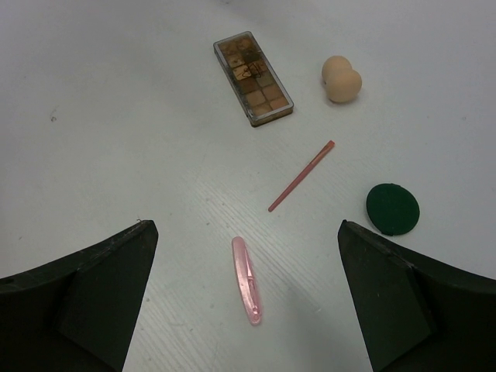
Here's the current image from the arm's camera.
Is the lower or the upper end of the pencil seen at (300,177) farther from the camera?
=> upper
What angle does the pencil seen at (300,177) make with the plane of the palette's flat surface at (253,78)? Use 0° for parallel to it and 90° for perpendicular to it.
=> 0 degrees
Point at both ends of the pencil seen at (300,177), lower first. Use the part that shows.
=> (269,211) and (333,141)
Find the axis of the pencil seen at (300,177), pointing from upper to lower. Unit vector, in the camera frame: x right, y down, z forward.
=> x=-0.68, y=0.70, z=-0.23
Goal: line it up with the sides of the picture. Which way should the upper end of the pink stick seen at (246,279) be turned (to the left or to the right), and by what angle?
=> turn it right by 13 degrees
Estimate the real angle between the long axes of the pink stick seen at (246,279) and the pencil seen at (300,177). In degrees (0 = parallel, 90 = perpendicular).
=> 56 degrees
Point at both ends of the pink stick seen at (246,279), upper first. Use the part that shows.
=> (236,236) and (256,325)
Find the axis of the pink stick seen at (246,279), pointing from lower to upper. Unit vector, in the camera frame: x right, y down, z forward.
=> x=-0.24, y=-0.89, z=0.38
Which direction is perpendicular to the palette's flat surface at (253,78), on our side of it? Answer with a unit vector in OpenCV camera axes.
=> x=-0.05, y=-0.35, z=-0.94
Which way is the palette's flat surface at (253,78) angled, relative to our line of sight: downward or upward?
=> up
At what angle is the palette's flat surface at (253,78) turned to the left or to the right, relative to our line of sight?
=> left by 3 degrees
